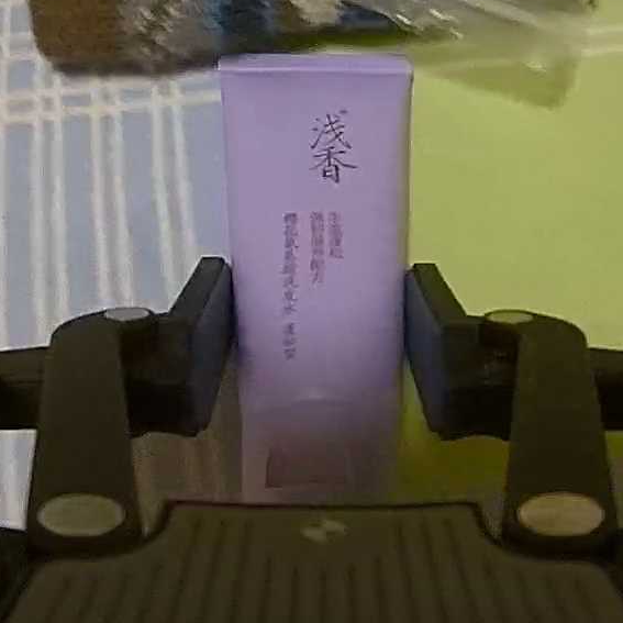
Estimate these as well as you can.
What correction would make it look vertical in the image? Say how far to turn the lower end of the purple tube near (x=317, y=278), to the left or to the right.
0 degrees
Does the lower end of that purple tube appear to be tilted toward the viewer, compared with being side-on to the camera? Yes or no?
no
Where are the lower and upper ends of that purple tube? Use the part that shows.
(x=318, y=502) and (x=317, y=53)
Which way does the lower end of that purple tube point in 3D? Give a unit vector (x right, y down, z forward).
(0.00, 0.95, 0.30)
